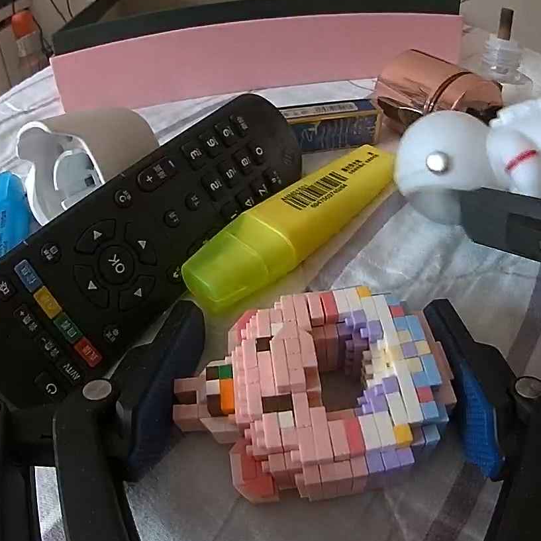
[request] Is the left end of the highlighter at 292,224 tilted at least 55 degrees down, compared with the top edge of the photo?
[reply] No.
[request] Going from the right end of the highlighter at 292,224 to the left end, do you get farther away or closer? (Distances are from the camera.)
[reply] Closer.
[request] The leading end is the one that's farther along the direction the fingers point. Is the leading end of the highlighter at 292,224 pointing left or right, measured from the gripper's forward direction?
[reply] Right.
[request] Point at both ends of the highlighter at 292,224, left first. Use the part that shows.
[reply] 194,297 and 391,150
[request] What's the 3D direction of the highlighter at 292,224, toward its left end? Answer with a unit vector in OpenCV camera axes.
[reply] (-0.68, 0.55, -0.48)
